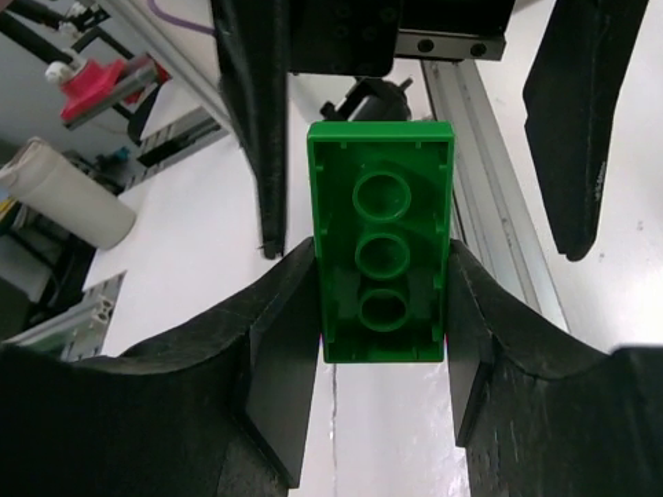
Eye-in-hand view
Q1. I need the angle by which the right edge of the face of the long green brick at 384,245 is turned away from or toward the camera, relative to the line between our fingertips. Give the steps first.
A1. Normal (right, down, forward): [-0.09, 0.50, -0.86]
Line between the fingertips: [0.99, 0.01, -0.14]
Result: away from the camera by 2°

